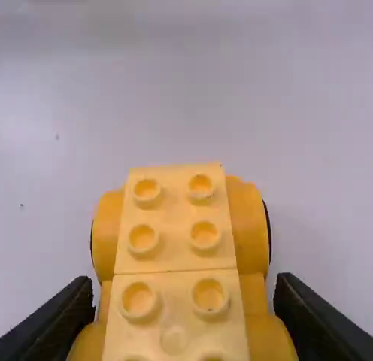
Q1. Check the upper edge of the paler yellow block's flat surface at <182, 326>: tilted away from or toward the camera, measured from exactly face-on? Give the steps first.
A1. Normal (right, down, forward): (-0.06, -0.65, -0.75)
Result: away

